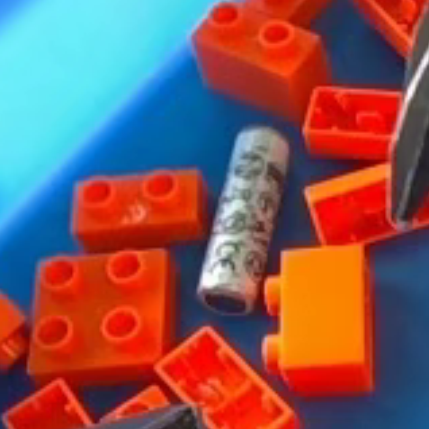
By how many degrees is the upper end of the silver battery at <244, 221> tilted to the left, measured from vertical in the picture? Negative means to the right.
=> -13
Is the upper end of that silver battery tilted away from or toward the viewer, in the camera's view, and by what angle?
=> Away by 34°.
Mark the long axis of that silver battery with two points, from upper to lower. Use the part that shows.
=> <266, 128> and <222, 312>
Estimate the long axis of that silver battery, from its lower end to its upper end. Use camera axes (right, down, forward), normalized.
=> [0.21, -0.81, 0.55]
